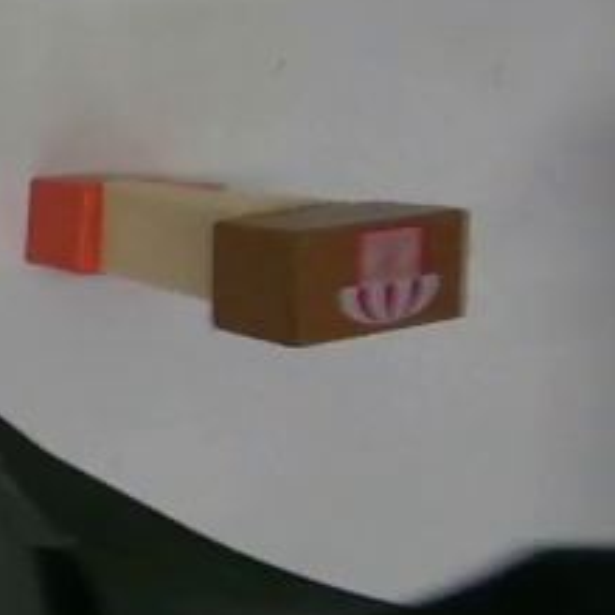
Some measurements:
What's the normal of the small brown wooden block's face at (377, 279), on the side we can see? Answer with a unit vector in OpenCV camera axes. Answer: (0.71, 0.15, -0.69)
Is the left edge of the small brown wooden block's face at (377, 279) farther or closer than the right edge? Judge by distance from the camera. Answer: closer
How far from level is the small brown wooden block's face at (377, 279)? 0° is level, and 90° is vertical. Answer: 3°
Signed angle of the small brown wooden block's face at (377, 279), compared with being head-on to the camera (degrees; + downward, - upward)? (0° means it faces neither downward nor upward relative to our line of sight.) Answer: 11
